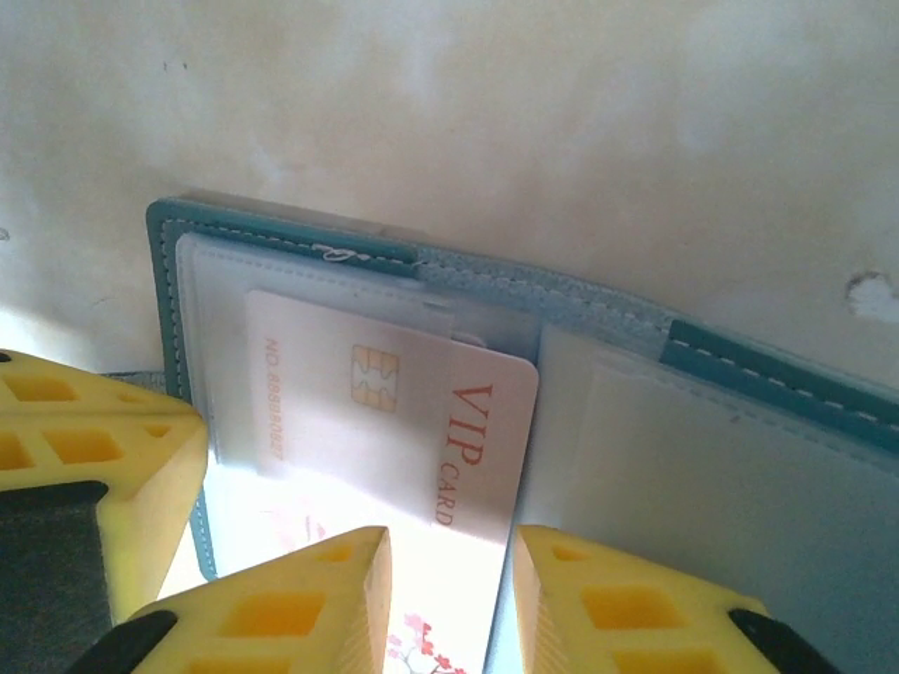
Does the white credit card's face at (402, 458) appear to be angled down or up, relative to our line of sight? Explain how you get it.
Normal (right, down, forward): x=-0.39, y=0.30, z=-0.87
Result: down
